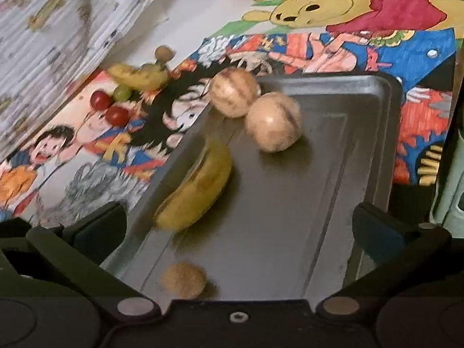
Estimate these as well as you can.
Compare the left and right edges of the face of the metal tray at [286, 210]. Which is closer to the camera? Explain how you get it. Normal (right, down, forward): x=-0.34, y=-0.64, z=-0.68
Result: right
